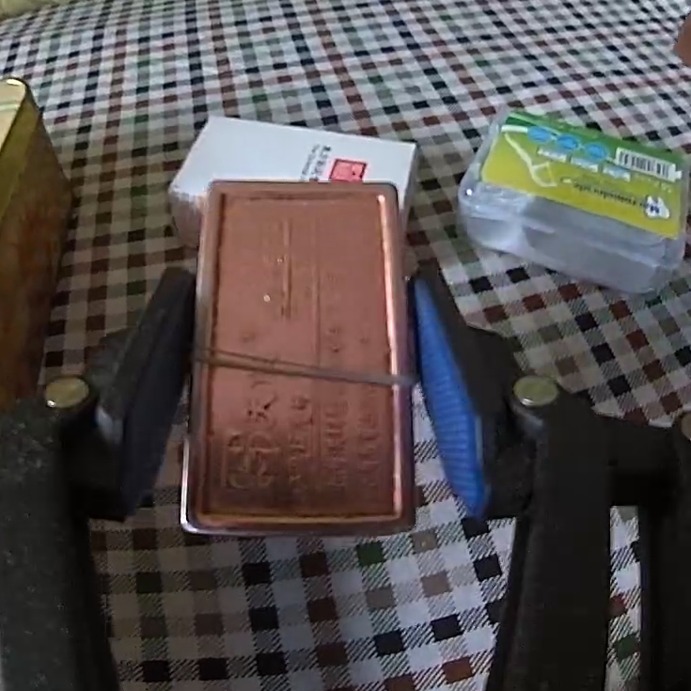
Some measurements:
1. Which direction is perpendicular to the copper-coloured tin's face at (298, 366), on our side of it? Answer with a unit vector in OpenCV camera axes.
(0.04, -0.30, -0.95)
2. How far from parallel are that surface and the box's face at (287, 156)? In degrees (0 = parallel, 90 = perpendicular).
12°
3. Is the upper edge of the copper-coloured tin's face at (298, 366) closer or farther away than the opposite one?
Farther away
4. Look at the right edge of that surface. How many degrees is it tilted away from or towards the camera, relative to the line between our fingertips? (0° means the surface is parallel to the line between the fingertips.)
3° towards
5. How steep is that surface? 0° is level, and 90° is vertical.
12°
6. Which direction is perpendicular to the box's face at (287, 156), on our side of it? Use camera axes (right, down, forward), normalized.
(-0.01, -0.49, -0.87)
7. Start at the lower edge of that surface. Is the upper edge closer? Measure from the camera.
No
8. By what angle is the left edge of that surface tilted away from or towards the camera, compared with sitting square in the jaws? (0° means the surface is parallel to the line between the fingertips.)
5° away
